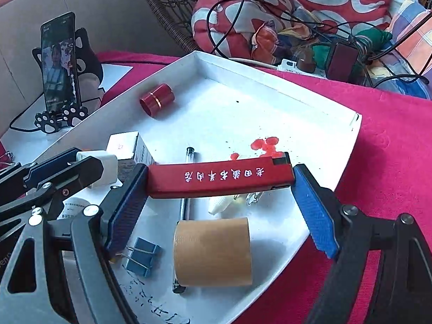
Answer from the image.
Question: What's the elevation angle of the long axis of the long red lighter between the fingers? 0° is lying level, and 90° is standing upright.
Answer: 4°.

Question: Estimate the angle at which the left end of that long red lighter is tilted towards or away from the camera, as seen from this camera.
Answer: 0°.

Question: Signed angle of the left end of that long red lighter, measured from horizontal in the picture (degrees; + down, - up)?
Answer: 4

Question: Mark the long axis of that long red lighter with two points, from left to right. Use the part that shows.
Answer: (145, 182) and (293, 171)

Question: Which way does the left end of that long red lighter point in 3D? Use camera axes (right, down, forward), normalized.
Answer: (-1.00, 0.07, 0.01)

